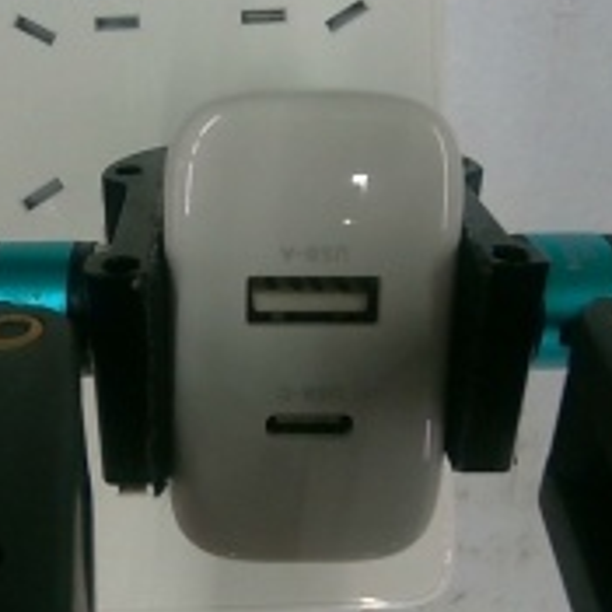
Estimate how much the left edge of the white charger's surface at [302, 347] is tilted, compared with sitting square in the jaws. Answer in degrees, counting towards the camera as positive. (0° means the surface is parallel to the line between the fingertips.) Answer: -3
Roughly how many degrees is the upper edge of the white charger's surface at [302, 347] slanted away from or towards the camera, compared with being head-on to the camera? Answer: Towards by 19°.
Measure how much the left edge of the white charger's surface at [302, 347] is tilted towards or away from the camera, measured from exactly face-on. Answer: Towards by 3°.
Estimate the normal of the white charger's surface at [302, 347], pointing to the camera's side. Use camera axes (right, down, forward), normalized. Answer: (0.06, 0.27, -0.96)
